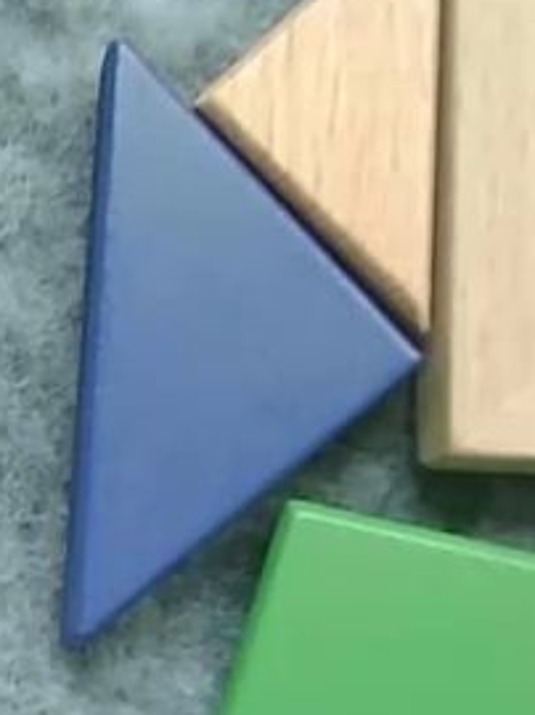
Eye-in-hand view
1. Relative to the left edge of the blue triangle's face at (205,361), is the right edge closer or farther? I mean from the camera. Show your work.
Normal (right, down, forward): (0.24, -0.25, -0.94)
Result: Farther
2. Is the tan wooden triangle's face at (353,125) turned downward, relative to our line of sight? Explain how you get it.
Normal (right, down, forward): (0.26, -0.25, -0.93)
Result: No
